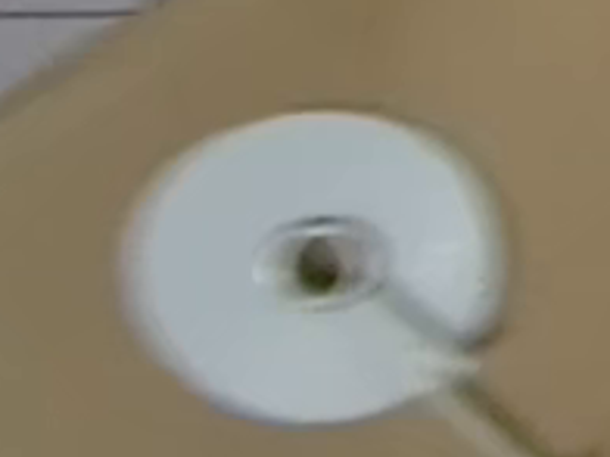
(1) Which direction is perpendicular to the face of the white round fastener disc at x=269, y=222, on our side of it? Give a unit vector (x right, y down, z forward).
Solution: (-0.46, 0.56, -0.69)
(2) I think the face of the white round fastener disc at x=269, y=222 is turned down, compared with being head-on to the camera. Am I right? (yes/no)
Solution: yes
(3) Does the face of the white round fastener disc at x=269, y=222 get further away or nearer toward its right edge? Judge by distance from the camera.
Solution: nearer
